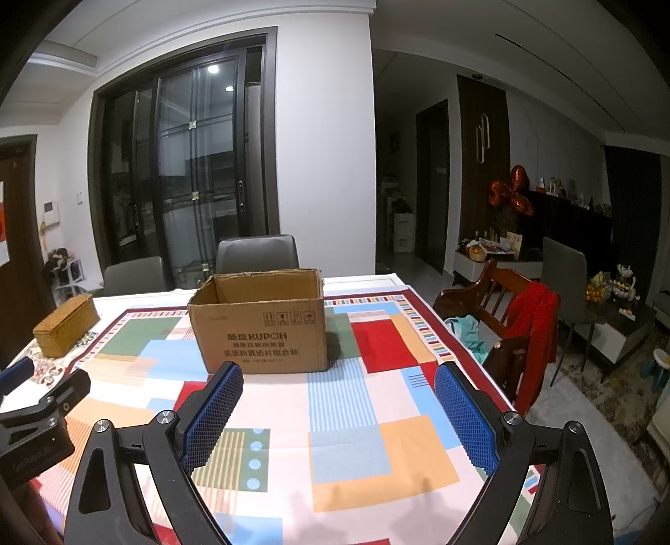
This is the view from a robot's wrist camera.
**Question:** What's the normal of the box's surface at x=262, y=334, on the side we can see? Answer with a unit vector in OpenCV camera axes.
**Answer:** x=0.08, y=0.35, z=-0.93

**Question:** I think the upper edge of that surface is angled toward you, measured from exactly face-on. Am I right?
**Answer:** yes

